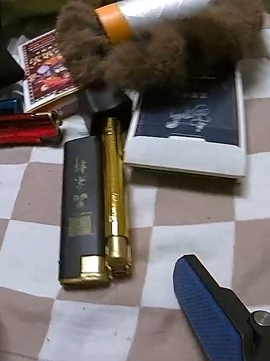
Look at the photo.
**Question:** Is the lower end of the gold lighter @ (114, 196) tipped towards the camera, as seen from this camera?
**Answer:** yes

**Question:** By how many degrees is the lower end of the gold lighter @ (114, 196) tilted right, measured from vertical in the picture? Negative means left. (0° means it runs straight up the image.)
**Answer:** 3

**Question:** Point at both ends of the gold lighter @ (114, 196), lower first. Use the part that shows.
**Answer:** (118, 275) and (109, 117)

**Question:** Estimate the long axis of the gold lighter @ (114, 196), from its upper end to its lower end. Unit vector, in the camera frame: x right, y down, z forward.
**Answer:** (0.09, 0.88, -0.46)

